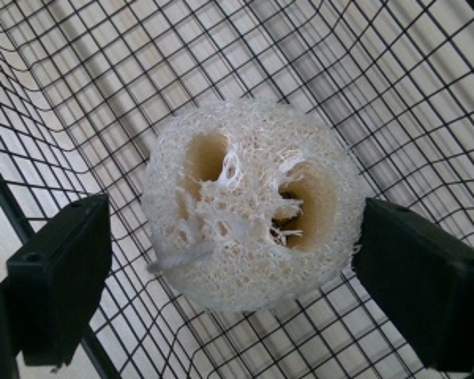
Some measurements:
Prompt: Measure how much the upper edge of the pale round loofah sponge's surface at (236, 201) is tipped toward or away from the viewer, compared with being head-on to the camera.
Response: away by 5 deg

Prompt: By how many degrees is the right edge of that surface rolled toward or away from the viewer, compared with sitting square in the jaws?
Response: toward by 3 deg

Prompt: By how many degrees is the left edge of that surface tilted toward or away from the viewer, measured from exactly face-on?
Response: toward by 4 deg

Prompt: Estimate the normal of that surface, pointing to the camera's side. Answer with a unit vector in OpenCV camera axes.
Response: (0.07, -0.13, -0.99)

